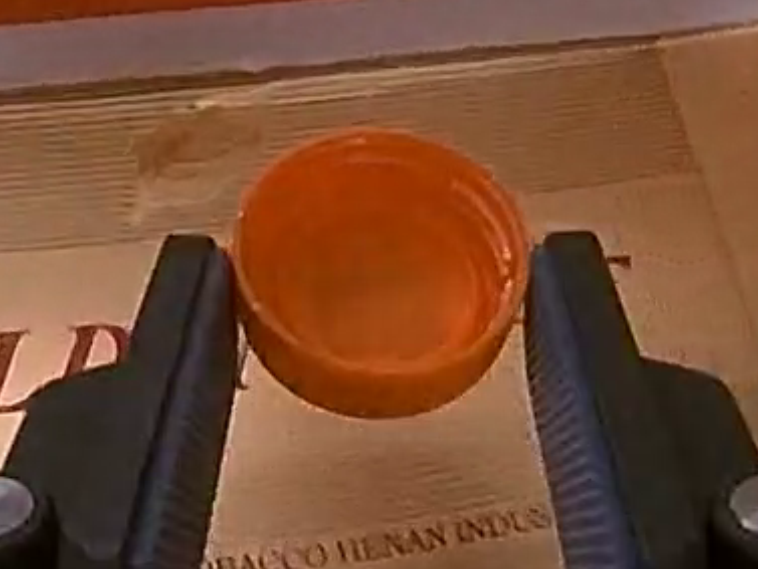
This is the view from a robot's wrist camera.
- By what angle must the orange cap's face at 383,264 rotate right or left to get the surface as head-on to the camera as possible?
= Turn it left by 10 degrees
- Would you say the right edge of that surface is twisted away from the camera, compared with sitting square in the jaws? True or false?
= True
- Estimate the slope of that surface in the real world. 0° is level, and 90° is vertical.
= 5 degrees
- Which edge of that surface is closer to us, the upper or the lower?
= The lower edge
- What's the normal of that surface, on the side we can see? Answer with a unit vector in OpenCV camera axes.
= (0.17, -0.31, -0.94)
